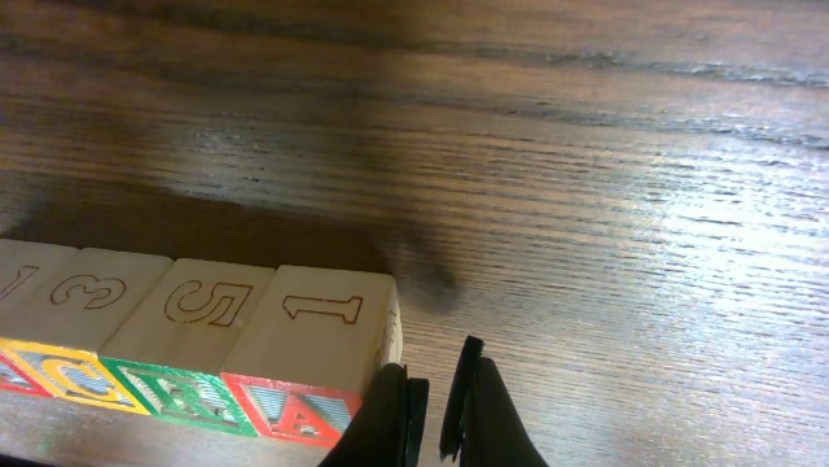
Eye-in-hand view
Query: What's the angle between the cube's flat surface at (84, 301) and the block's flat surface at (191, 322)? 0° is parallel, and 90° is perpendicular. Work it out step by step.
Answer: Normal (right, down, forward): (-0.04, -0.73, -0.69)
Other normal: (-0.05, -0.73, -0.69)
Result: 0°
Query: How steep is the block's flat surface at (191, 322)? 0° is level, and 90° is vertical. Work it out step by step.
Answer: Normal (right, down, forward): (-0.05, -0.73, -0.69)
Up: (-0.18, 0.65, -0.73)
Result: 88°
